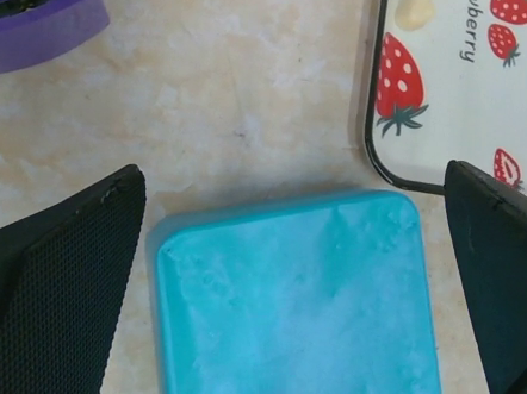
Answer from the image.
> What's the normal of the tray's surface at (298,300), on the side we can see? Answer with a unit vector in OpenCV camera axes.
(0.30, 0.07, -0.95)
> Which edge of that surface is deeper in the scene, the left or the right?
right
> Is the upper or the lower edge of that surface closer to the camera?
upper
